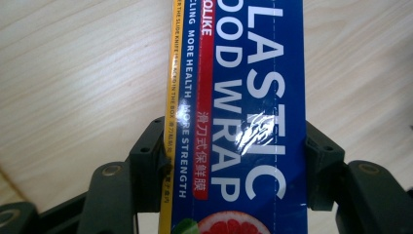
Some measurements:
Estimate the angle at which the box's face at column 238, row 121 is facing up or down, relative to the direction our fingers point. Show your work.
Normal (right, down, forward): (0.02, -0.17, -0.98)
Fingers: (0.00, -0.30, 0.95)
Result: up by 28 degrees
